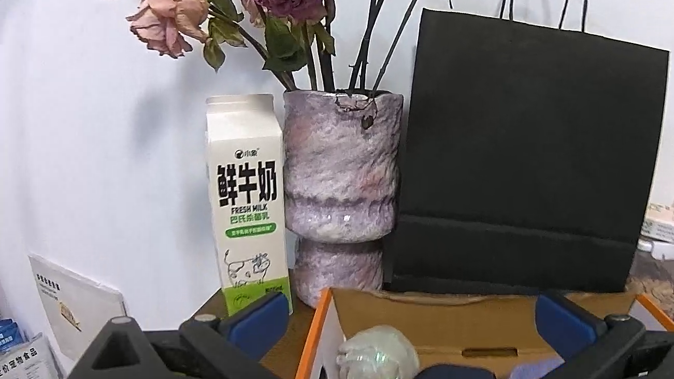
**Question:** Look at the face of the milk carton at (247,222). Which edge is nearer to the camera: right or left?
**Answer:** the left edge

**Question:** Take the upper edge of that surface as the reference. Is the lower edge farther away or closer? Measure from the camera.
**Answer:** farther away

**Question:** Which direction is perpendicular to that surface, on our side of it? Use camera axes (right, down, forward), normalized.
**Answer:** x=0.36, y=0.25, z=-0.90

